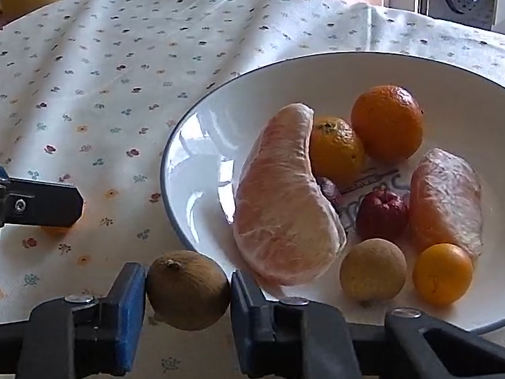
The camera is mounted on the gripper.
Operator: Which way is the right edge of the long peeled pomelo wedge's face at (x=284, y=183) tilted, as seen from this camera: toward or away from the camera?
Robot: toward
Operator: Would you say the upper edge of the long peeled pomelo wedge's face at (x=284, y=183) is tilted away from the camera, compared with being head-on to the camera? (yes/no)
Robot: yes
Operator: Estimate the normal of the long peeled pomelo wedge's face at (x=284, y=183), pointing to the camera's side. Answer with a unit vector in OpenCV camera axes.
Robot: [-0.40, -0.54, -0.74]
